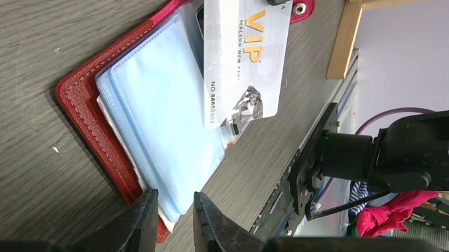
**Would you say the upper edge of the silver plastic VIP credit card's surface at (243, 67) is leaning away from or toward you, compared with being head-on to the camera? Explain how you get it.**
Normal (right, down, forward): (0.55, 0.36, -0.76)
Result: Toward me.

